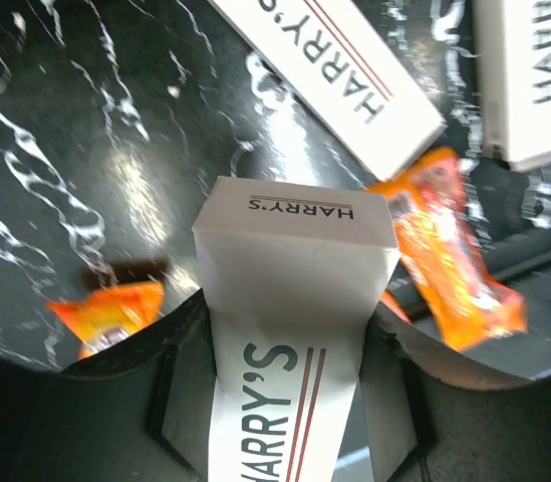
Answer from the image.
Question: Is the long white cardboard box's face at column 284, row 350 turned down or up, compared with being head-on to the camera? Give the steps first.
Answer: Normal (right, down, forward): [-0.05, 0.54, -0.84]
Result: down

